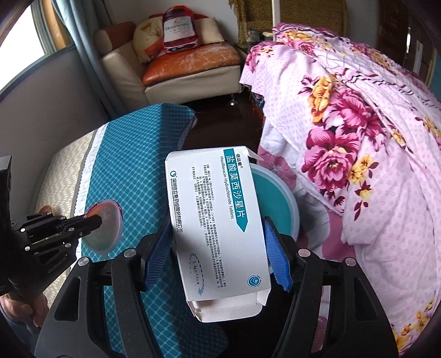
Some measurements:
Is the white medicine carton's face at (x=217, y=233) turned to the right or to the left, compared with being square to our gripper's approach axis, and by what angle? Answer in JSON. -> {"direction": "left", "degrees": 1}
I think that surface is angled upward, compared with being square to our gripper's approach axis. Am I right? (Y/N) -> Y
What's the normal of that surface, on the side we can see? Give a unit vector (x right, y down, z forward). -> x=0.01, y=-0.27, z=-0.96
